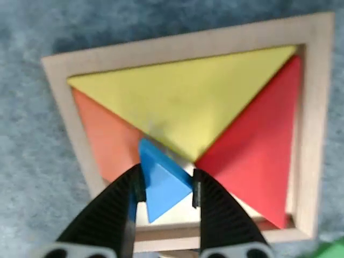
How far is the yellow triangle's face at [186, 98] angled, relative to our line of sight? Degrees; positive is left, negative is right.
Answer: 0
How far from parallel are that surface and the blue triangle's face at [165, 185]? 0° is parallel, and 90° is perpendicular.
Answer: 10°.
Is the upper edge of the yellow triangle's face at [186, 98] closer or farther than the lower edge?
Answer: Closer.
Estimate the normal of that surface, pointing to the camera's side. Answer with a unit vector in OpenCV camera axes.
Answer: (-0.05, 0.41, -0.91)
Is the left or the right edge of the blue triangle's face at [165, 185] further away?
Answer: The left edge.
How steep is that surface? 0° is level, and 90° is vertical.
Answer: 10°.
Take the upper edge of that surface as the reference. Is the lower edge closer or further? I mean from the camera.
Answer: Further.
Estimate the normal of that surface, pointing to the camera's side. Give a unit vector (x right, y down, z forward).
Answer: (-0.23, 0.40, -0.89)
